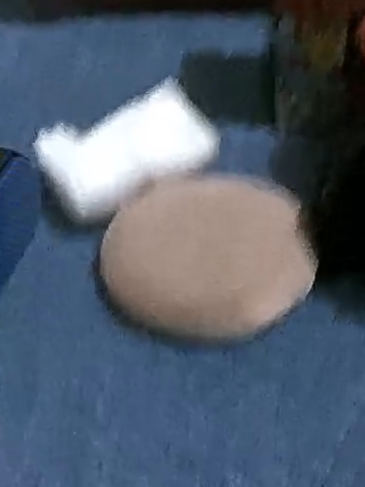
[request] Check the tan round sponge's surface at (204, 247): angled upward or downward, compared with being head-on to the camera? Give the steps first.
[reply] Normal (right, down, forward): (-0.06, -0.67, -0.74)
Result: Upward.
